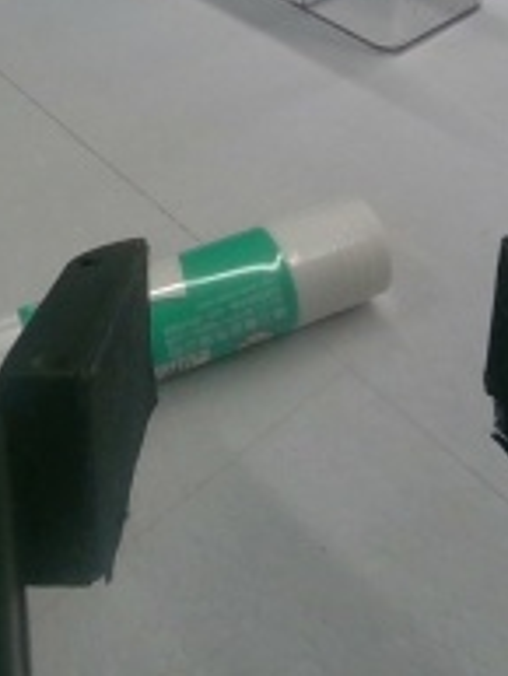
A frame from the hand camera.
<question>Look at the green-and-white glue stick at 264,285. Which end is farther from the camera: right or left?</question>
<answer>Right</answer>
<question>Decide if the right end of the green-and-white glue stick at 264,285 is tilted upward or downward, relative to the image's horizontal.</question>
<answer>Up</answer>
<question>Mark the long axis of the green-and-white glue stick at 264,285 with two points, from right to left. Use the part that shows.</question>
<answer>388,235 and 140,335</answer>
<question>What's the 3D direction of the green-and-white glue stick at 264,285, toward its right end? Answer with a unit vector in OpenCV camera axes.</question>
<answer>x=0.87, y=-0.37, z=0.31</answer>
